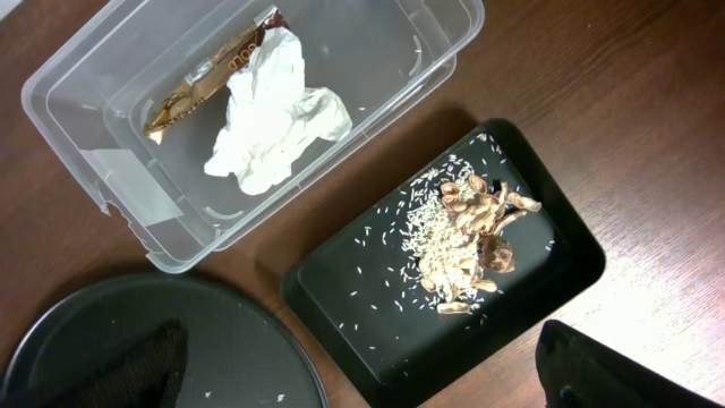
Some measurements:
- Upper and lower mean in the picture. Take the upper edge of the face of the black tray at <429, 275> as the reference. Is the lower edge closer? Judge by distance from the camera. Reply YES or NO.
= NO
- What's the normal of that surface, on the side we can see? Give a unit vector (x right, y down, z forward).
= (-0.04, 0.09, -0.99)
